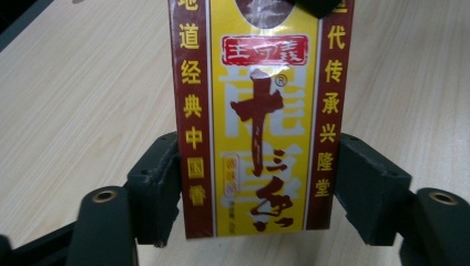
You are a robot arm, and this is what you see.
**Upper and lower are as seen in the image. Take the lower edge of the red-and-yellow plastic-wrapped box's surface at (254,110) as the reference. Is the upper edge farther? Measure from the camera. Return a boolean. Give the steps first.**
Normal (right, down, forward): (0.05, 0.26, -0.96)
Result: false

